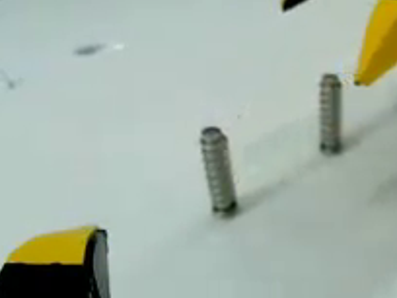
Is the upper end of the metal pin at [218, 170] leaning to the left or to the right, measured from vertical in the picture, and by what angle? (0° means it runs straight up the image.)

Left by 11°

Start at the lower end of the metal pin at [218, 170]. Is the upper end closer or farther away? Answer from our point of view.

Closer

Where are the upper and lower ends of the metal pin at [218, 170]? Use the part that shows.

[210, 127] and [227, 214]

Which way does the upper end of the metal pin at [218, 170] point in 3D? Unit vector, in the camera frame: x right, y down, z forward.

[-0.15, -0.80, -0.58]

